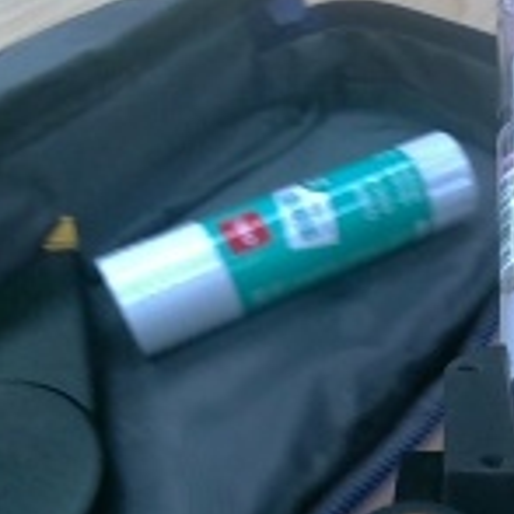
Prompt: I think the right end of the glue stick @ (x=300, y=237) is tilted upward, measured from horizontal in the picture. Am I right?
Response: yes

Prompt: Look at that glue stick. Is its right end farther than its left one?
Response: yes

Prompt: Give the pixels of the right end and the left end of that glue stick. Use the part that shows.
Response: (x=469, y=164) and (x=122, y=315)

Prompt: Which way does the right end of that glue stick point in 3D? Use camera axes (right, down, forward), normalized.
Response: x=0.90, y=-0.41, z=0.16

